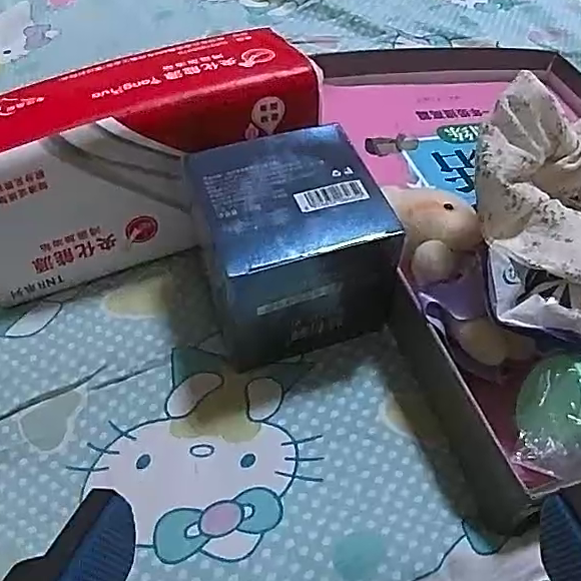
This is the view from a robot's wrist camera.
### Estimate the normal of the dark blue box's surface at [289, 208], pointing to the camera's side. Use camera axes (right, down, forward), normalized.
(0.04, -0.59, -0.80)

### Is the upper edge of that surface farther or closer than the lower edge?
Farther

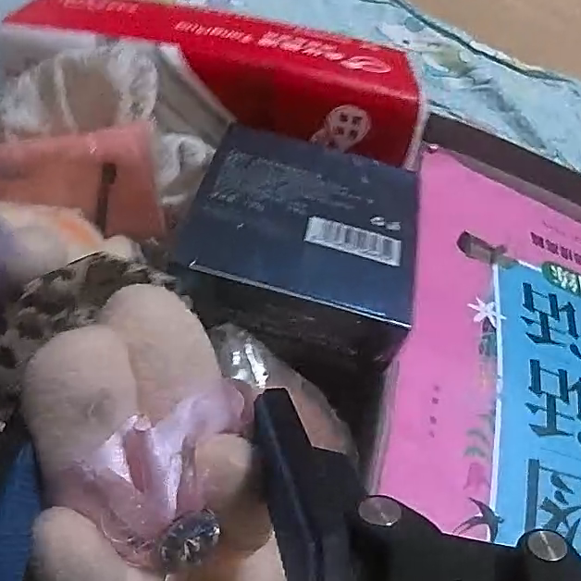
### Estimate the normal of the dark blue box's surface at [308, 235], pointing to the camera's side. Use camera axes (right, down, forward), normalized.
(0.20, -0.61, -0.76)

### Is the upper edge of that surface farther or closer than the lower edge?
Farther

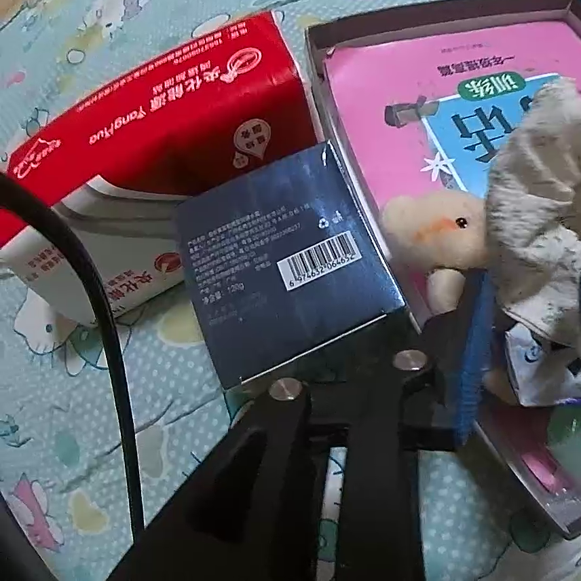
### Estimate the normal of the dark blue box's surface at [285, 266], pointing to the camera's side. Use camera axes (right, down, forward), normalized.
(-0.25, -0.24, -0.94)

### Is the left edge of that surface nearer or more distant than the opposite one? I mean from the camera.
More distant

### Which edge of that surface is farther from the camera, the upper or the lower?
The upper edge

